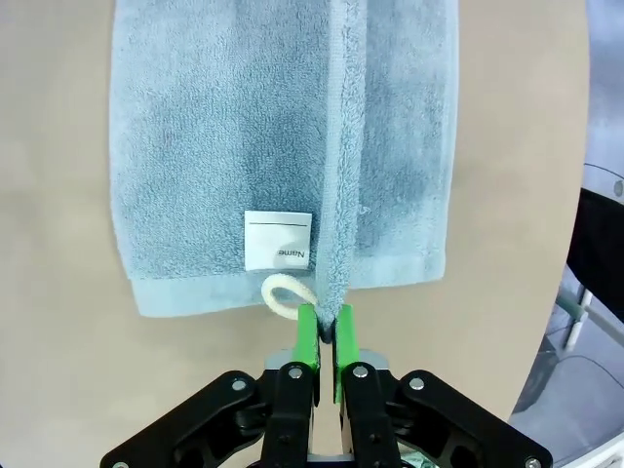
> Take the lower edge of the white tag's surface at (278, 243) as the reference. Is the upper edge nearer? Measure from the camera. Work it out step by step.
Normal (right, down, forward): (0.08, 0.32, -0.94)
Result: Yes.
